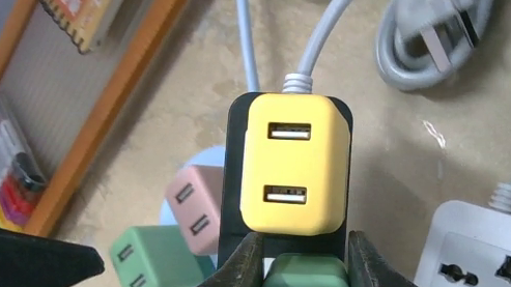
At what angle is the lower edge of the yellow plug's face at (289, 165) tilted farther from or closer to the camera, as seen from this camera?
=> Closer to the camera by 4°
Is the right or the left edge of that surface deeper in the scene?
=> The left edge
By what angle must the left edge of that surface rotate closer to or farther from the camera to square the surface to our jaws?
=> Turn it closer to the camera by 5°
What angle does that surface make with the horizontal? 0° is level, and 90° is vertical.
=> 26°
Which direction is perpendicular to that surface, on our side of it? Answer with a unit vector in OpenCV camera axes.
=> x=-0.21, y=-0.11, z=-0.97
